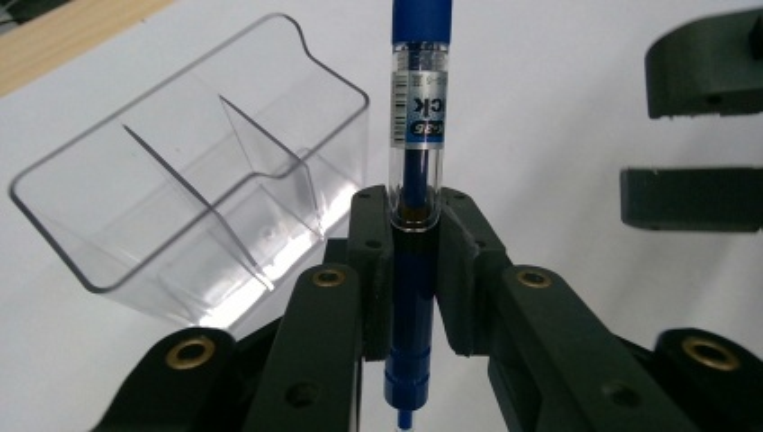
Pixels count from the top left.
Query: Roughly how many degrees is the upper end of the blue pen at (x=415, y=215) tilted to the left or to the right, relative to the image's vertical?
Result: Right by 2 degrees.
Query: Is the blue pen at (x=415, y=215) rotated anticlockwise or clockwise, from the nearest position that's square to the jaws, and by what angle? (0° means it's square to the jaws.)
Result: 0 degrees.
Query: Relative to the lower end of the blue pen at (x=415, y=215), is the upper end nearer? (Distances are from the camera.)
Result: Yep.
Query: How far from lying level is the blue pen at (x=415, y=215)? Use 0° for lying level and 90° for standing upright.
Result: 40 degrees.
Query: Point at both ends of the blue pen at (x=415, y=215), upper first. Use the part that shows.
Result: (x=422, y=0) and (x=407, y=429)
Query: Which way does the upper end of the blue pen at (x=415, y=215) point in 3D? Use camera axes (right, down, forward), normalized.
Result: [0.01, -0.97, -0.24]
